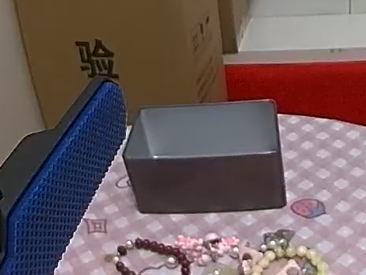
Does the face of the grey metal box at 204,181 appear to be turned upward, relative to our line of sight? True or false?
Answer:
false
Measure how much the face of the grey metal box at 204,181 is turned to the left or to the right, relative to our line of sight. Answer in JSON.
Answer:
{"direction": "left", "degrees": 5}
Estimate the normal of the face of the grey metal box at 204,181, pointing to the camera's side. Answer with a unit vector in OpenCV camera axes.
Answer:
[-0.11, 0.56, -0.82]
